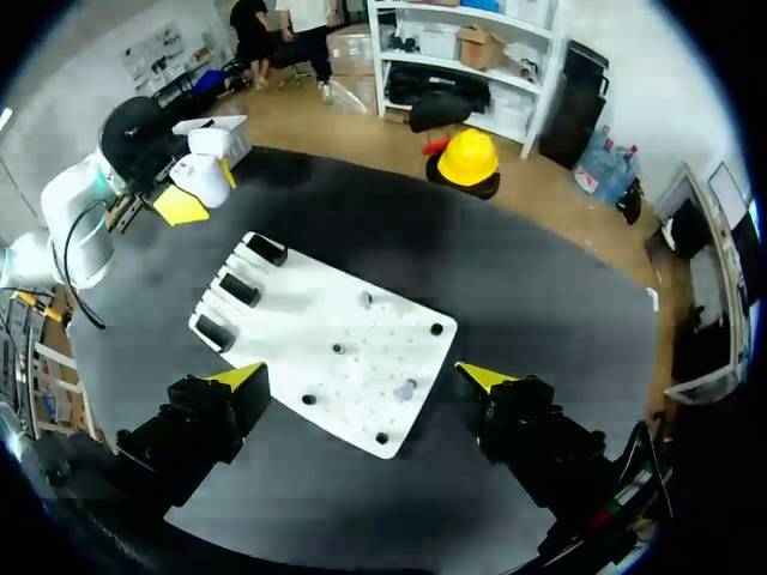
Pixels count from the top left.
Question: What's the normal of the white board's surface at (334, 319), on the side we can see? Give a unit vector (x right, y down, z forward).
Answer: (-0.03, -0.40, -0.92)

